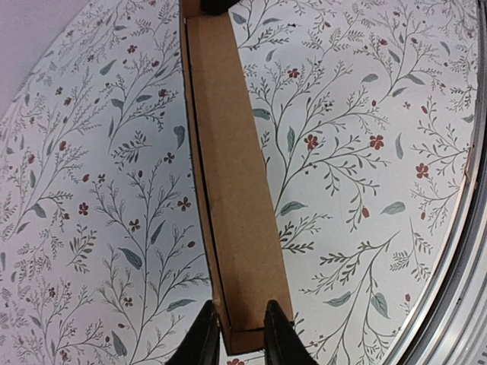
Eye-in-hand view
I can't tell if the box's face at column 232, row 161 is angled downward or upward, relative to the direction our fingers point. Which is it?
upward
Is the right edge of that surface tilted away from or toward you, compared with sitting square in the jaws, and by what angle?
away from me by 1 degree
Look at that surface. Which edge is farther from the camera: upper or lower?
the upper edge
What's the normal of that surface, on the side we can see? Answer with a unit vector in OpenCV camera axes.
(0.02, -0.25, -0.97)
